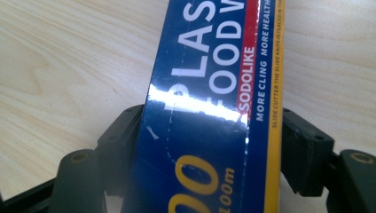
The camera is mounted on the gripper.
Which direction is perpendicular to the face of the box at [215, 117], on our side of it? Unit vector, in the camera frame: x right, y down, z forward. (-0.23, -0.29, -0.93)
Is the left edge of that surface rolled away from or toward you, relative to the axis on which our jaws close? Away from me.
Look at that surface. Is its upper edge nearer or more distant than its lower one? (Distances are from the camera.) More distant.
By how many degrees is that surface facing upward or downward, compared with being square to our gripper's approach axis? 35 deg upward.
